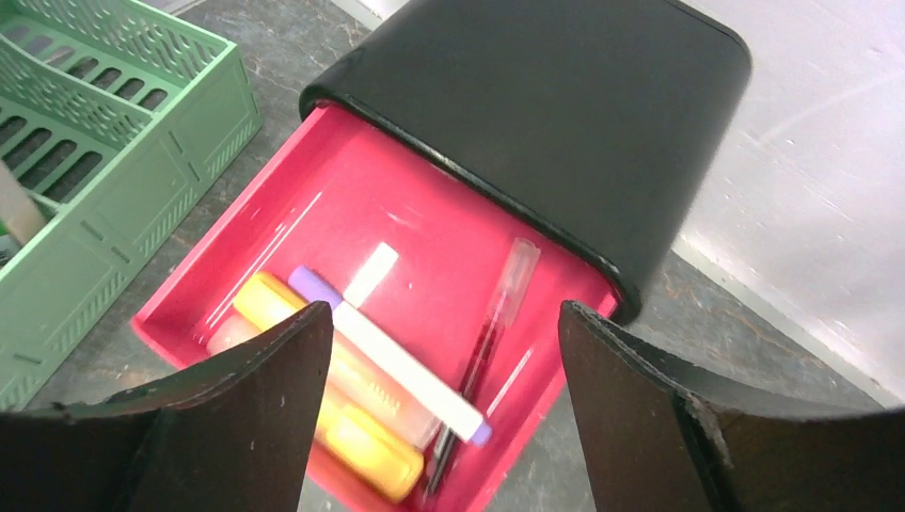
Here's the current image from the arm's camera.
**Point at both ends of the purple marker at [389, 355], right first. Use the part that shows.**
[486, 441] and [295, 270]

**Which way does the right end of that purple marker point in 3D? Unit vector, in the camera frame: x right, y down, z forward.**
x=0.76, y=0.60, z=-0.23

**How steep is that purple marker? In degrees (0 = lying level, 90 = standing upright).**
4 deg

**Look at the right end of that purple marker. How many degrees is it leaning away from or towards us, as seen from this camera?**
13 deg towards

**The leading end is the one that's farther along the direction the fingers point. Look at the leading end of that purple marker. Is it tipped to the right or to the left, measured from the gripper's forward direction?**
left

